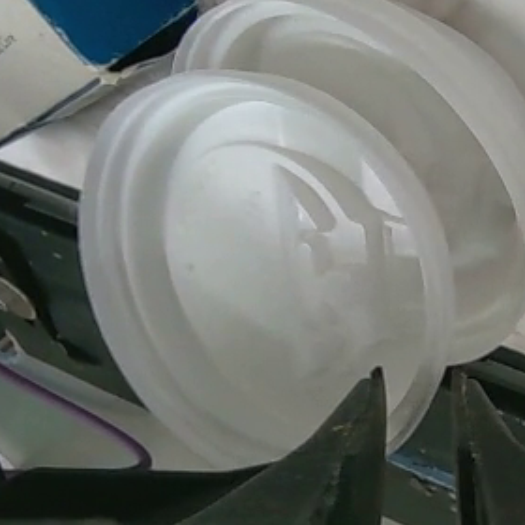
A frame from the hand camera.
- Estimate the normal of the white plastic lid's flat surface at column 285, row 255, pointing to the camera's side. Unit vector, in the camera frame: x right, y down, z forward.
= [-0.58, 0.42, -0.70]
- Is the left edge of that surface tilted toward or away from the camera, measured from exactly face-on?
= away
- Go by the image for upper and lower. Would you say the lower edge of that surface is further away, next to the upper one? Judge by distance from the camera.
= yes
